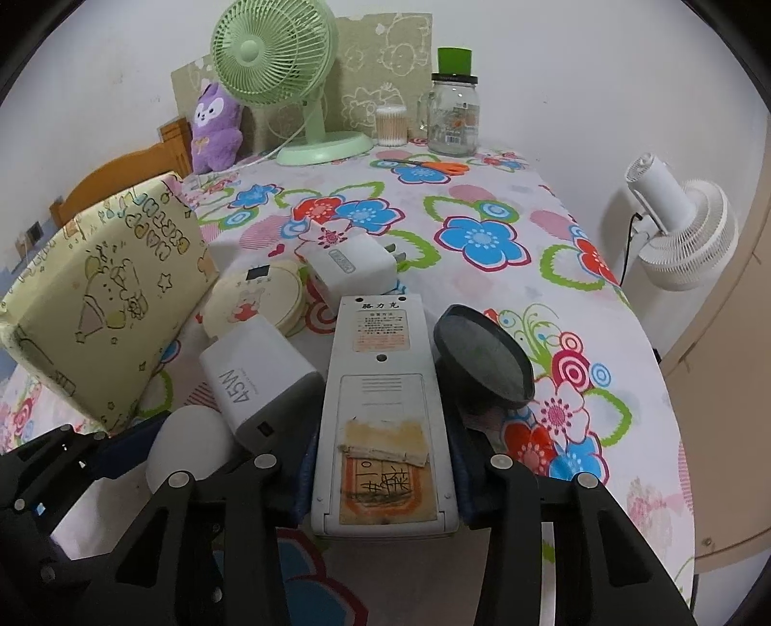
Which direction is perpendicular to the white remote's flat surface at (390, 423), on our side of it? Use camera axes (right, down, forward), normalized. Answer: x=-0.04, y=-0.81, z=-0.59
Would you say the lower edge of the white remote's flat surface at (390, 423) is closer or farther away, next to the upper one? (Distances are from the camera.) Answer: Closer.
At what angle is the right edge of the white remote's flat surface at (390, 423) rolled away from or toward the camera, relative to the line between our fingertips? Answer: 3° toward.
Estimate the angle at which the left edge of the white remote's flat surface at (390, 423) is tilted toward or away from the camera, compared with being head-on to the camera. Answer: 2° away.
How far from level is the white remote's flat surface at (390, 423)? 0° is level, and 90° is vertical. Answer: 10°.
